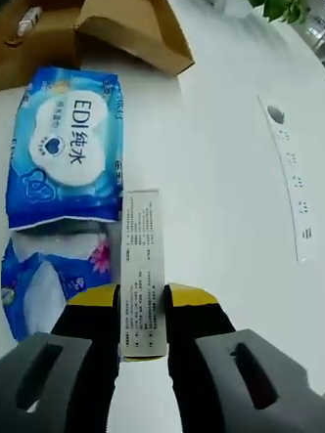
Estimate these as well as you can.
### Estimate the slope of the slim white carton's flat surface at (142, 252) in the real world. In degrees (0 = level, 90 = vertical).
23°

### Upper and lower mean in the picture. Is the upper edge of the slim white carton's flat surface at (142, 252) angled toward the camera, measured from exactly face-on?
no

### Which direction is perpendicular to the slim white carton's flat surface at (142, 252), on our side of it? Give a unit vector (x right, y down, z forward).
(0.08, -0.51, -0.86)

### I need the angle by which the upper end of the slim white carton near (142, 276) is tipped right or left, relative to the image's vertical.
left by 1°

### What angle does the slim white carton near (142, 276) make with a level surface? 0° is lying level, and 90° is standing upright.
20°

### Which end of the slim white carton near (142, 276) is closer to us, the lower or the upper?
lower

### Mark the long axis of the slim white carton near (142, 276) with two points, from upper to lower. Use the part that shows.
(140, 190) and (144, 361)

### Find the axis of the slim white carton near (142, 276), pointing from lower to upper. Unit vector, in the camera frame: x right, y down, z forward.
(-0.07, -0.87, 0.49)

